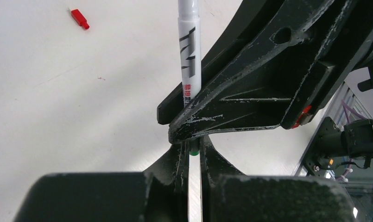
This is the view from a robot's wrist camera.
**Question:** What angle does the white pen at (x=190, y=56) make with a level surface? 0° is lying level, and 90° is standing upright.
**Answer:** 51°.

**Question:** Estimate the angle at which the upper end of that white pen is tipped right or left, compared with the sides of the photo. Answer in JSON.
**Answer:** {"direction": "left", "degrees": 1}

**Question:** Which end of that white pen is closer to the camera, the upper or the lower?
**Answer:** The upper end.

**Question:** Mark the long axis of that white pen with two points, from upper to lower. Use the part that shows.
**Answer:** (x=190, y=0) and (x=191, y=106)

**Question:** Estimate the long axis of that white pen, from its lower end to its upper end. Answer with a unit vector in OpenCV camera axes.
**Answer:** (-0.03, -0.76, -0.65)

